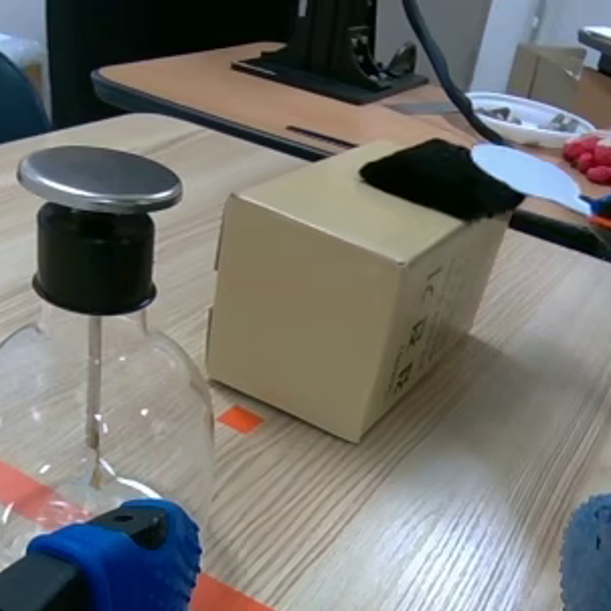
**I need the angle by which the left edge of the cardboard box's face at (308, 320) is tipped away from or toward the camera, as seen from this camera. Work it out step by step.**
Normal (right, down, forward): [-0.47, 0.31, -0.83]
Result: away by 30 degrees

